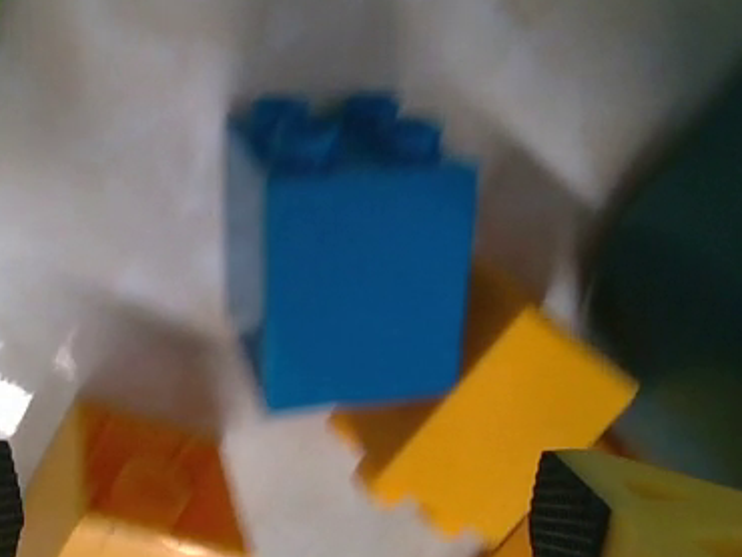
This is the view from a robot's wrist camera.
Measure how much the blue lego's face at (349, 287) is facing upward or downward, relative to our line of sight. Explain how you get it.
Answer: Normal (right, down, forward): [0.31, 0.42, -0.85]
Result: Downward by 27 degrees.
